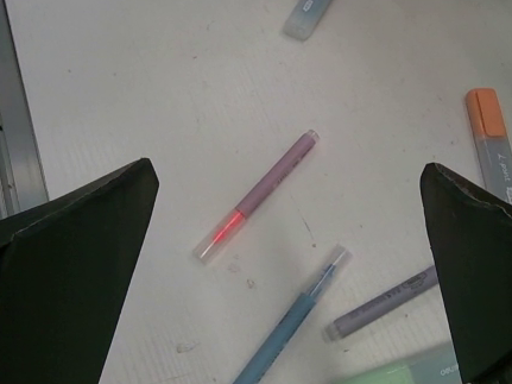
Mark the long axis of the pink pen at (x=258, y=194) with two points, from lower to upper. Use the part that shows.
(x=198, y=259) and (x=315, y=133)

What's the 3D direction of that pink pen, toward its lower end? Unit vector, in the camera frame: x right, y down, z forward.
(-0.67, 0.71, -0.20)

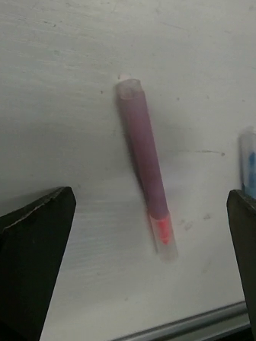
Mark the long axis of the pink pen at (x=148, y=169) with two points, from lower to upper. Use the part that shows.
(x=169, y=259) and (x=127, y=79)

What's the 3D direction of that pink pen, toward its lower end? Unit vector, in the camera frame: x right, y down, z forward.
(0.23, 0.81, 0.54)

